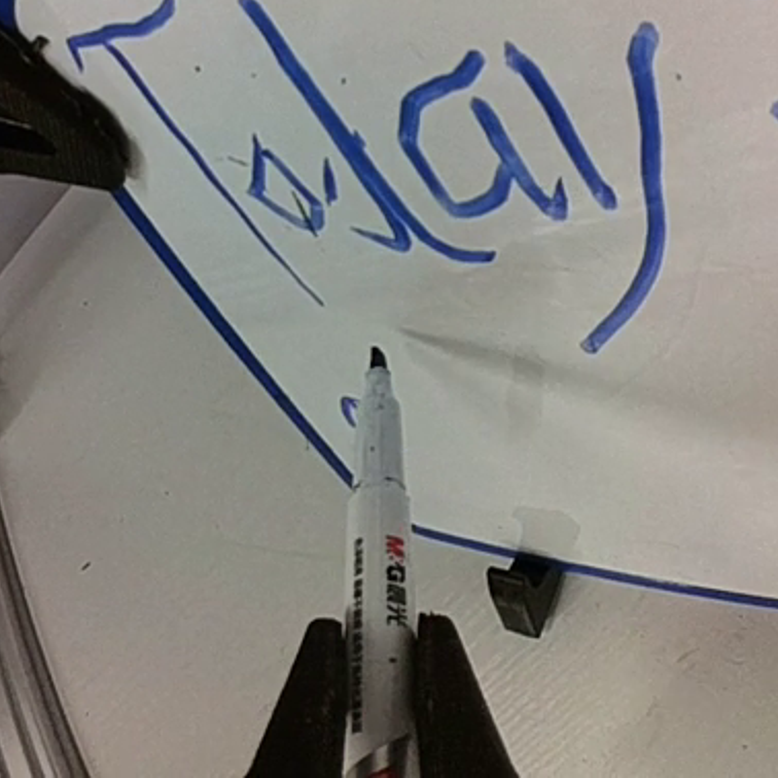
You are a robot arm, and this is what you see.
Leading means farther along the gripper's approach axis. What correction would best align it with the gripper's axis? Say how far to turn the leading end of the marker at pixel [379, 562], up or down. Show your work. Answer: Ends: upper [379, 348]; lower [378, 777]
Axis, lower to upper (right, down, forward): (-0.01, -0.70, 0.72)
Fingers: (-0.01, -0.57, 0.82)
Result: Turn it down by 10 degrees
